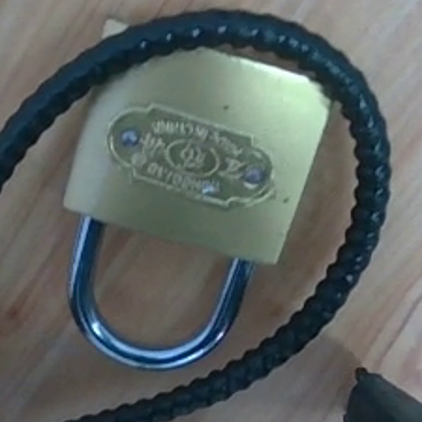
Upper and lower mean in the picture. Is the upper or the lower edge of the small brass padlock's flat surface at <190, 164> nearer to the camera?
Upper

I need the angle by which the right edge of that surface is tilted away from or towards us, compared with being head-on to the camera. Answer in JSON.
{"direction": "away", "degrees": 1}

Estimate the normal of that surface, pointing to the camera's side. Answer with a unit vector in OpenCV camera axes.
(0.04, 0.32, -0.95)

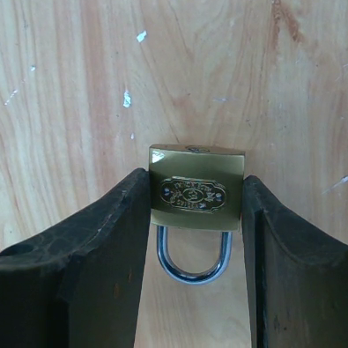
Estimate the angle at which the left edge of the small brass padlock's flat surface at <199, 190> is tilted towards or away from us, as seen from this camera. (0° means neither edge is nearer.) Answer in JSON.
{"direction": "away", "degrees": 5}

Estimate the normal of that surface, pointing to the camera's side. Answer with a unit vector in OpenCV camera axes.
(-0.14, 0.29, -0.95)

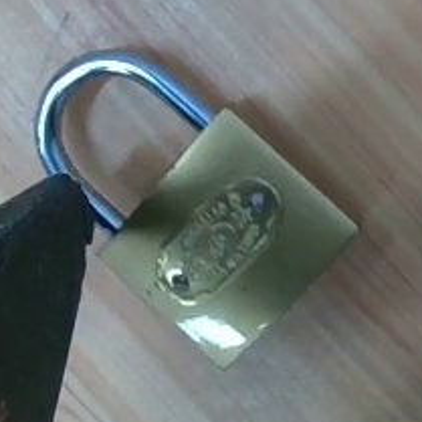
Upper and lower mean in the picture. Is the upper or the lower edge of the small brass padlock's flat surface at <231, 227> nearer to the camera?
Upper

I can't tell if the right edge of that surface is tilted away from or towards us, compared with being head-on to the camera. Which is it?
Towards

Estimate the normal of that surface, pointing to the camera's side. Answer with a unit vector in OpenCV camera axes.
(-0.25, 0.16, -0.95)

